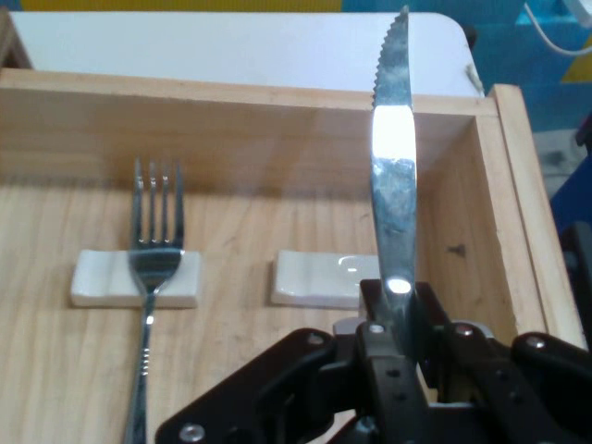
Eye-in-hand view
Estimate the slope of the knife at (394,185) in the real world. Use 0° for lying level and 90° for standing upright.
17°
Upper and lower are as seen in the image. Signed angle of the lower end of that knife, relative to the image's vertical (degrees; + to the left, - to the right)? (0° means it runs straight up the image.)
-1
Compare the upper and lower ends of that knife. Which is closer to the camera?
lower
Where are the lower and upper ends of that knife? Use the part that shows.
(399,356) and (391,8)
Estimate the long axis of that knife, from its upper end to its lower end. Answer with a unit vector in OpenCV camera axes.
(-0.02, 0.97, -0.24)
